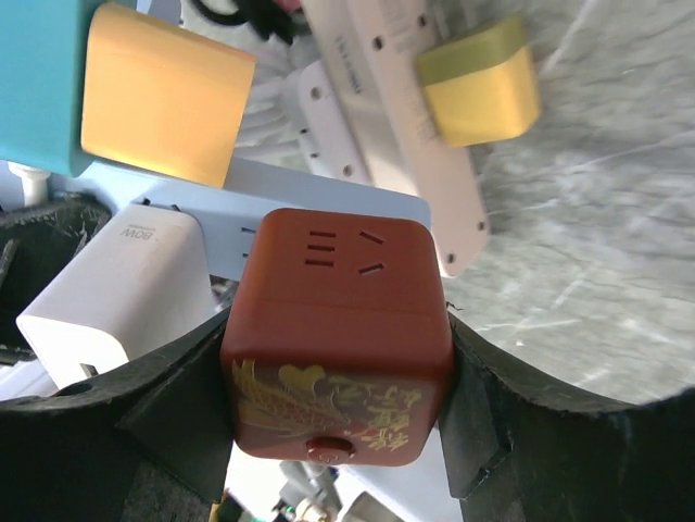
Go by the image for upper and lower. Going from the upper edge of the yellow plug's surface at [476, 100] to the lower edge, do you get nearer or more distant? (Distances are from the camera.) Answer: More distant.
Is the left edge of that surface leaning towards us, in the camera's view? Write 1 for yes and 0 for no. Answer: 0
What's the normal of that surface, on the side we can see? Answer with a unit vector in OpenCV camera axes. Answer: (-0.65, 0.61, -0.45)
